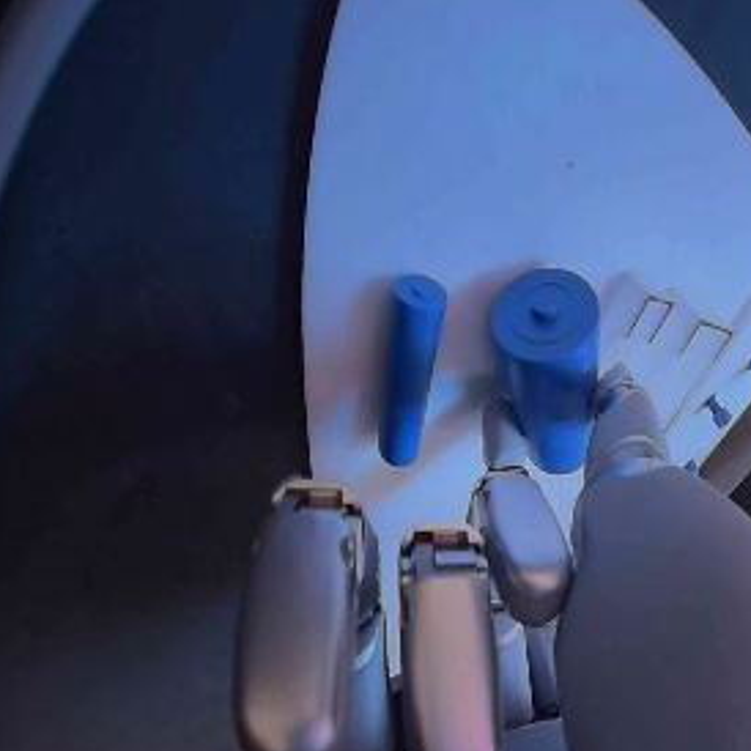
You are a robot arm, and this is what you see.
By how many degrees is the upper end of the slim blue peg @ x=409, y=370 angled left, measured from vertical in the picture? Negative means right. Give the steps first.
Ends: upper x=423, y=276; lower x=399, y=465
Result: -7
